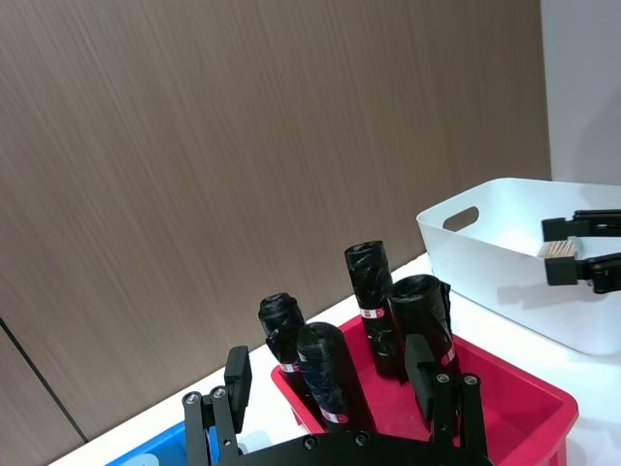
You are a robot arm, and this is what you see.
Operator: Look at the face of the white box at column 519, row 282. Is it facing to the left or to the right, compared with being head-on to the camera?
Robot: To the left.
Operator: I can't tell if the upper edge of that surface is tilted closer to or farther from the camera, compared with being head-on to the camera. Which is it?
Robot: Closer to the camera.
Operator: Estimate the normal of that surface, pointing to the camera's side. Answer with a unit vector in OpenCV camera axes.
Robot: x=-0.84, y=0.48, z=-0.25
